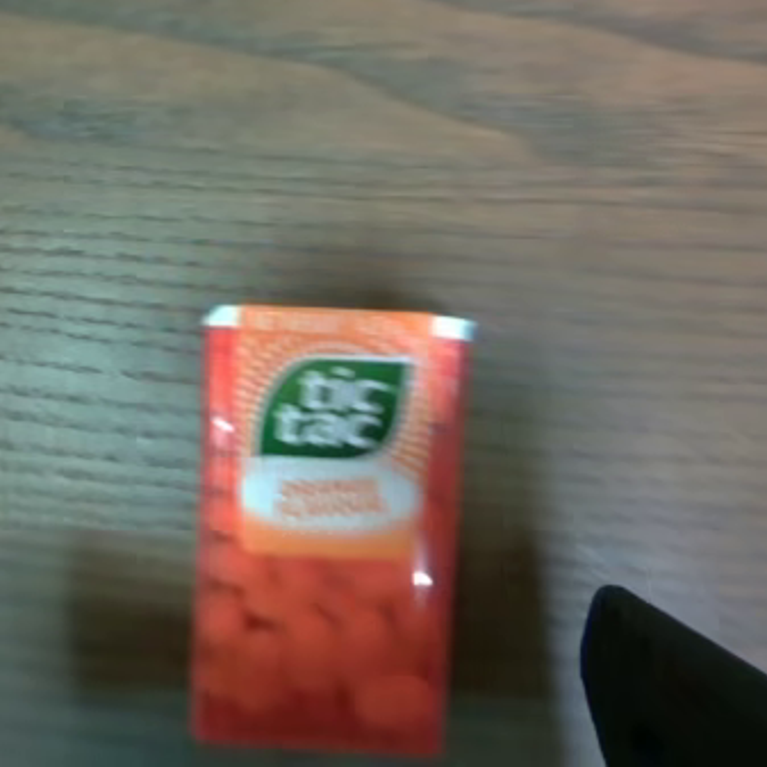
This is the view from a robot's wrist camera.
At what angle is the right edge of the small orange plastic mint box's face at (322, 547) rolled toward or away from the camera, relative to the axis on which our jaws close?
Away by 1 deg.
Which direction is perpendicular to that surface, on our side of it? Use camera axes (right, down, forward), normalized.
x=0.10, y=0.03, z=-0.99
